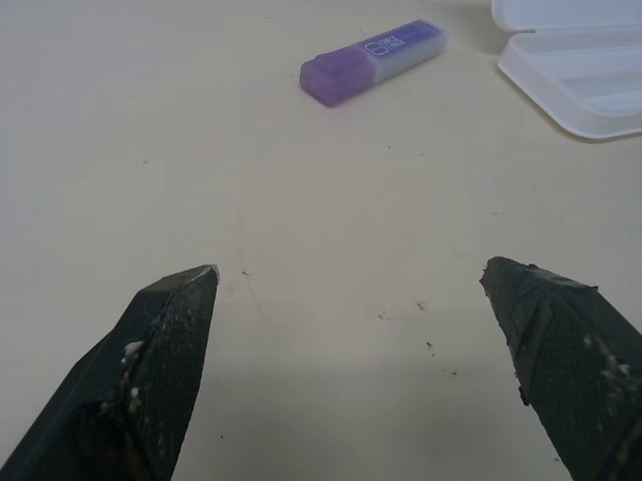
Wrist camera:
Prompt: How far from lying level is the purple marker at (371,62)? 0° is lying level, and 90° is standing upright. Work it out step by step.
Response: Ends: right (445,28); left (304,93)
Axis, left to right (right, down, forward): (0.70, -0.52, 0.48)
Up: (0.10, -0.61, -0.79)
Result: 0 degrees.

